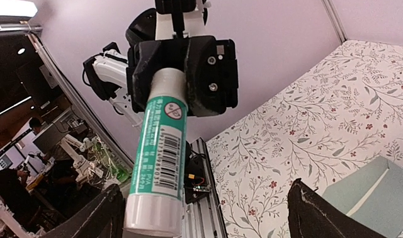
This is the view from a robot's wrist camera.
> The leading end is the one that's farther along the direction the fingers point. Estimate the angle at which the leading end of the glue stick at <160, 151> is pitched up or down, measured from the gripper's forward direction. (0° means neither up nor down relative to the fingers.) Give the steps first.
Ends: upper <173, 68>; lower <151, 235>
Axis, lower to upper (right, down, forward): (0.02, -0.82, 0.58)
Fingers: (0.00, -0.56, 0.83)
Result: 21 deg up
